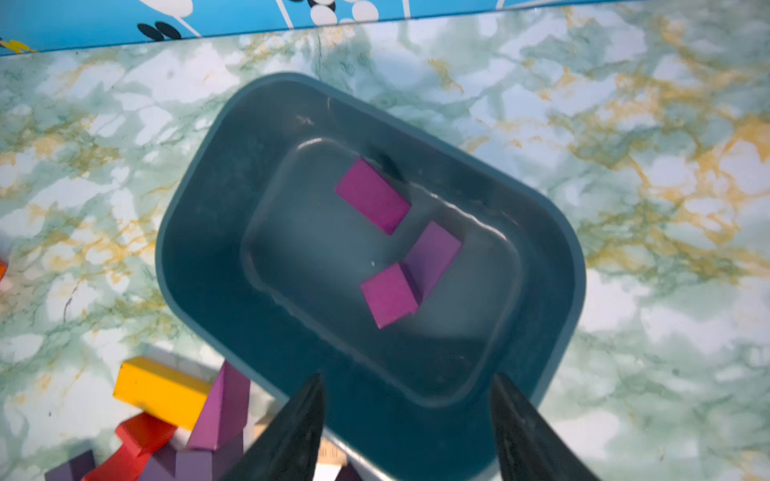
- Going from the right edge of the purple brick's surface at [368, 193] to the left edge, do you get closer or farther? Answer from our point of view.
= closer
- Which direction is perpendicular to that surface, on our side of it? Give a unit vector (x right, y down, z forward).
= (0.24, 0.31, -0.92)
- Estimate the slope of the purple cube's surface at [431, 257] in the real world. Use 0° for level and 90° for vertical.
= 2 degrees
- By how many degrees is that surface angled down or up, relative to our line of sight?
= 3 degrees up
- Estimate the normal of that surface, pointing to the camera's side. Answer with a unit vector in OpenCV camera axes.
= (-0.14, -0.11, -0.98)
